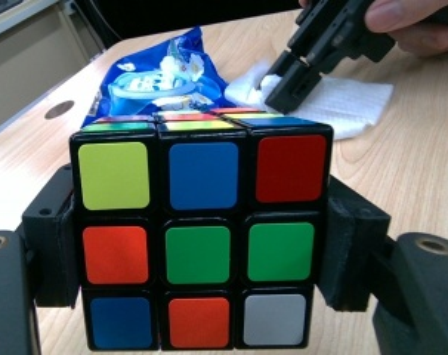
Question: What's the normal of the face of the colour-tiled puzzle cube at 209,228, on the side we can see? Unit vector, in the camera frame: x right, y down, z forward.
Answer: [0.18, 0.22, -0.96]

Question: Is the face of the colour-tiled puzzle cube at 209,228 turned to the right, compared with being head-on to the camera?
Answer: yep

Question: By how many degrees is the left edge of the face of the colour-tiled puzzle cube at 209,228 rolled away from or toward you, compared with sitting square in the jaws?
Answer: away from me by 1°

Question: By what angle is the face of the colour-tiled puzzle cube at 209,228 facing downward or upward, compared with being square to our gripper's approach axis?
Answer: upward by 5°

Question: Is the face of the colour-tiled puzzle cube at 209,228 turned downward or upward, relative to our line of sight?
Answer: downward

